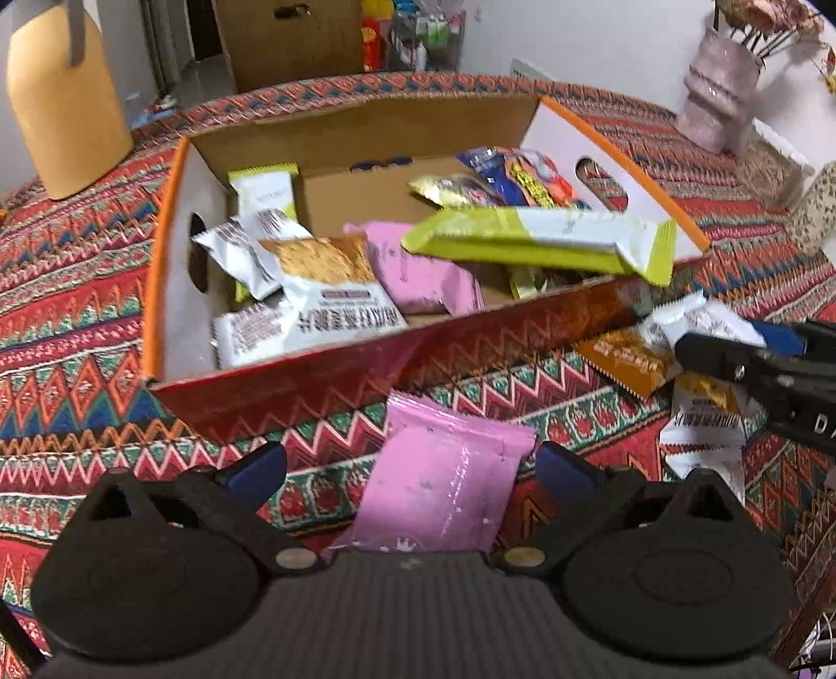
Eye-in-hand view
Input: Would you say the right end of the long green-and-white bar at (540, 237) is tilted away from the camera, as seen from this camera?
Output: no
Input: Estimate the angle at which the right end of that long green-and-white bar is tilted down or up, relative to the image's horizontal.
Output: down by 4 deg
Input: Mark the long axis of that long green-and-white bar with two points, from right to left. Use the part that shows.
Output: (677, 251) and (401, 233)
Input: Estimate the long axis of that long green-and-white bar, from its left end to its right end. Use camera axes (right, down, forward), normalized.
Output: x=0.80, y=0.16, z=-0.58
